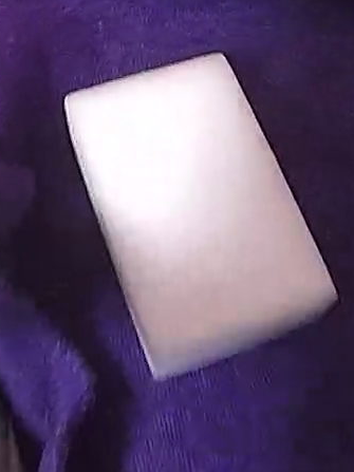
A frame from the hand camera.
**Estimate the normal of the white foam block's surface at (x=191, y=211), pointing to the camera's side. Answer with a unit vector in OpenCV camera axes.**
x=0.05, y=-0.31, z=-0.95

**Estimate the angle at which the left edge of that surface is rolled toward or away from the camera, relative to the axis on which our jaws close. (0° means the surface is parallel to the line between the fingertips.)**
toward by 2°

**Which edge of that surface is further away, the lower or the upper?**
upper

